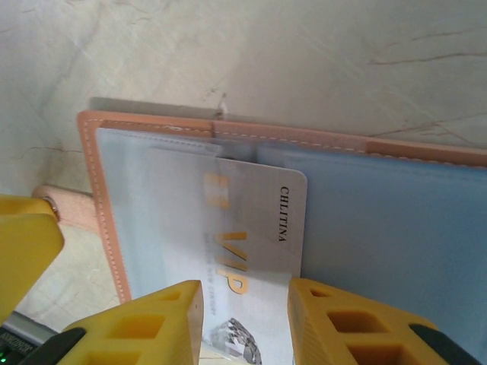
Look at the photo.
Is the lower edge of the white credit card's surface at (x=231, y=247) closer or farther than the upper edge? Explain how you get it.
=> Normal (right, down, forward): (-0.43, 0.36, -0.83)
Result: farther
